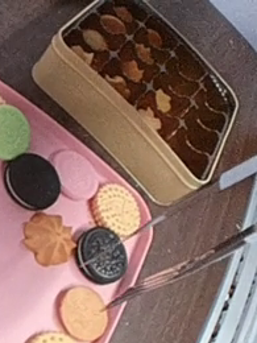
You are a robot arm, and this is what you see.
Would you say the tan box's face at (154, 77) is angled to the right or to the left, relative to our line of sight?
To the right.
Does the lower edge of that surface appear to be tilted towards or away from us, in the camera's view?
Towards us.
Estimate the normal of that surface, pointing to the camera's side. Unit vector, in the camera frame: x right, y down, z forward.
(0.60, -0.43, -0.67)
